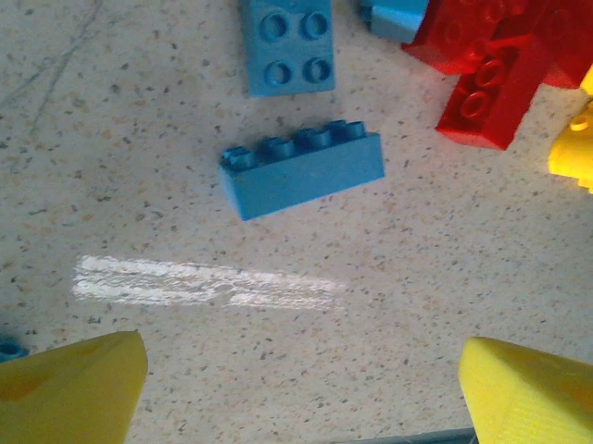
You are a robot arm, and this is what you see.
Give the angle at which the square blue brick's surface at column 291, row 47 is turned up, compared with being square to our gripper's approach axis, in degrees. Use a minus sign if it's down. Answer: 9
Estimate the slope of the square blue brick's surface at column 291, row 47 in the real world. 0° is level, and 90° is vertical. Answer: 0 degrees
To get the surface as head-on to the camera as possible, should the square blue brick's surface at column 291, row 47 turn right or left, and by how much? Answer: Turn it 18 degrees left
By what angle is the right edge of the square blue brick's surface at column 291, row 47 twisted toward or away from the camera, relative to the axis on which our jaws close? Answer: 20 degrees away from the camera
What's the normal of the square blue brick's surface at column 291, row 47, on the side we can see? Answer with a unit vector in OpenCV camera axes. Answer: [0.32, 0.30, -0.90]
